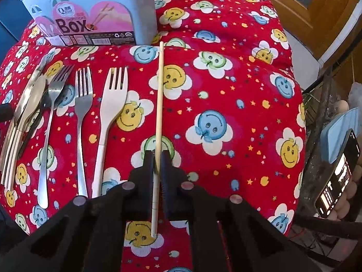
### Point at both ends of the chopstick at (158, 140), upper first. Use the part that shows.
(161, 41) and (153, 237)

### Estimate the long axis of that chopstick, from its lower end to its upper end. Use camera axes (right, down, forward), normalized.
x=0.00, y=-0.97, z=0.24

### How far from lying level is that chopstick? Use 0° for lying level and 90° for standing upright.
1 deg

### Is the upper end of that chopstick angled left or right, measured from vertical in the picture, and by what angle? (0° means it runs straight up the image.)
Right by 2 deg

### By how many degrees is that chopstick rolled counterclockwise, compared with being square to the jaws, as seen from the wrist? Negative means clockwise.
-3

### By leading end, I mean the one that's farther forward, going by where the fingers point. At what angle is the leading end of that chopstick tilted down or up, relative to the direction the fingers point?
Up by 54 deg

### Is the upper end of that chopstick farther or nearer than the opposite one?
Farther

